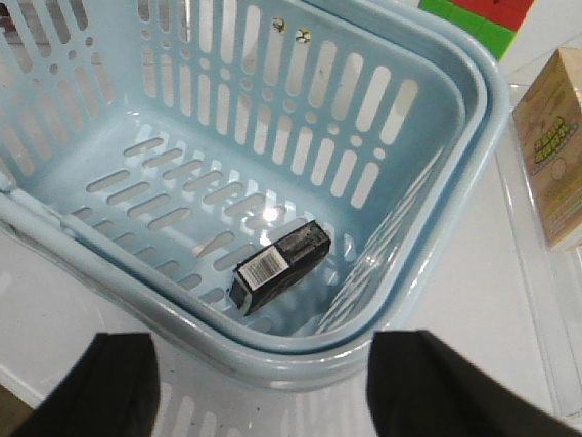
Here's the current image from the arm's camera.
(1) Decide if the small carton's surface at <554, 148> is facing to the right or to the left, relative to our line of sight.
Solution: left
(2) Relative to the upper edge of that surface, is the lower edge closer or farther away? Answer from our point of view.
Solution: closer
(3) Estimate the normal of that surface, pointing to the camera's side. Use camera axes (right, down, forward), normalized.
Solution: x=-0.99, y=-0.07, z=-0.10
